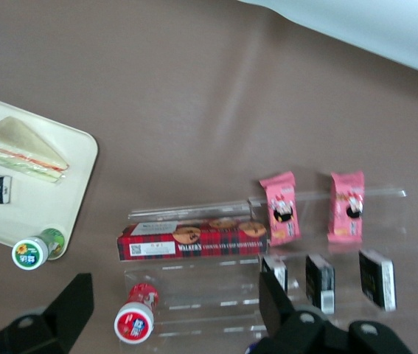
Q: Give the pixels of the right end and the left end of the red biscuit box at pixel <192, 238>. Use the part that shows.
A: <267, 234> and <117, 242>
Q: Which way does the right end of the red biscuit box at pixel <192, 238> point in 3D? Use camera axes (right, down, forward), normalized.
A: x=1.00, y=-0.05, z=0.03
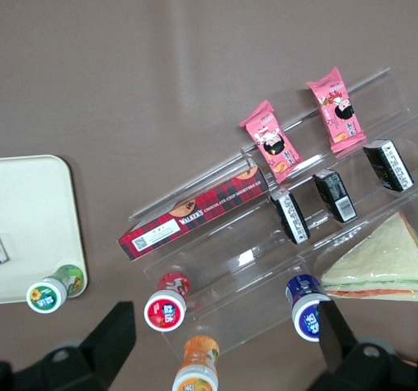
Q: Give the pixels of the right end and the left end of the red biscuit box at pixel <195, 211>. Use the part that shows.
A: <264, 179> and <120, 247>
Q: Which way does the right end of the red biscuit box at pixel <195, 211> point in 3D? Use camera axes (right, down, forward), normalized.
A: x=0.89, y=-0.43, z=-0.16
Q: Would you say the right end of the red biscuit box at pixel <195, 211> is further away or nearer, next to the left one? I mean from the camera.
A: Nearer
